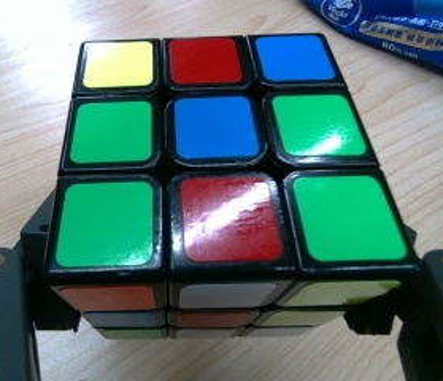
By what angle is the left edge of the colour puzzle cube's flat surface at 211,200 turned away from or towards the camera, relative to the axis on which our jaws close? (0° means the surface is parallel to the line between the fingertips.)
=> Away from the camera by 2 degrees
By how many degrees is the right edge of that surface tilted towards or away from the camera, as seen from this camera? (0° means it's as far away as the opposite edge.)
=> Away from the camera by 6 degrees
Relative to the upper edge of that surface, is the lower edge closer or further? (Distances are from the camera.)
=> Closer
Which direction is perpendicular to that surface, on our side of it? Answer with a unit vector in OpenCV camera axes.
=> x=0.12, y=-0.50, z=-0.86
